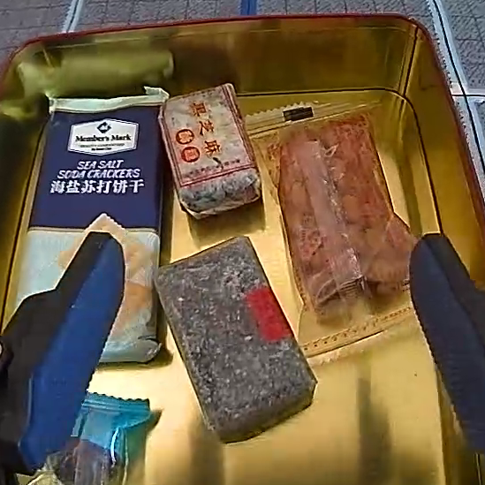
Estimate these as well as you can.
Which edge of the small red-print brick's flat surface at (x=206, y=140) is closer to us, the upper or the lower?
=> The lower edge.
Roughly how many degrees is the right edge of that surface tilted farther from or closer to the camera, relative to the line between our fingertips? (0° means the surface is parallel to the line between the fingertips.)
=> 1° closer to the camera.
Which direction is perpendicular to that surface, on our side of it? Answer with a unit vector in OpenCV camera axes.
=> [-0.05, -0.40, -0.91]
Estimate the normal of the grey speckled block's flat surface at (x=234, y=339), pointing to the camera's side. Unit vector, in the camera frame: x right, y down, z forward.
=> [-0.08, -0.43, -0.90]
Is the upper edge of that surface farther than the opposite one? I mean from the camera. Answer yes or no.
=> Yes.
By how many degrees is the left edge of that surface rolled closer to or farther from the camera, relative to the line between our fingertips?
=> 3° farther from the camera.
